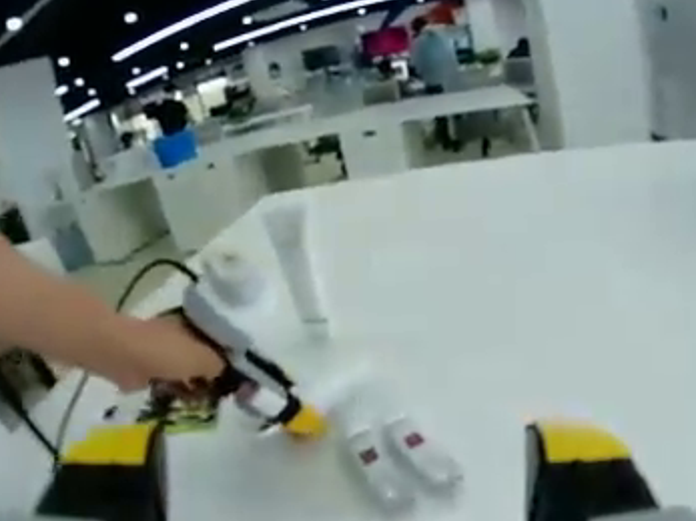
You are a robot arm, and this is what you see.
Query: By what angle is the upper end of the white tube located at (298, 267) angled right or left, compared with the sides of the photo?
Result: Left by 15 deg.
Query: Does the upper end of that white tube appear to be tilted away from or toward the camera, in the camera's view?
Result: Toward.
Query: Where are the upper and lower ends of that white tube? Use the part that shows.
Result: (282, 204) and (315, 330)
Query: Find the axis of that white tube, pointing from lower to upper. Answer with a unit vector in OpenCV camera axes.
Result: (-0.20, -0.91, -0.36)
